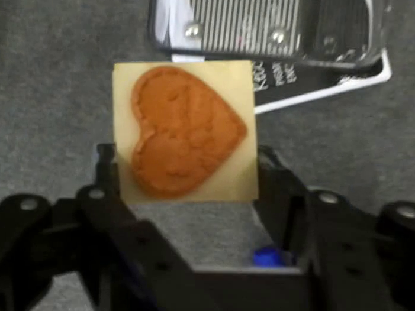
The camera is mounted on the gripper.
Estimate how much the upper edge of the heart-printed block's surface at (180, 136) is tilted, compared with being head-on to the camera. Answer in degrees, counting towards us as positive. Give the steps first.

Normal (right, down, forward): x=0.26, y=0.00, z=-0.97
Result: -2

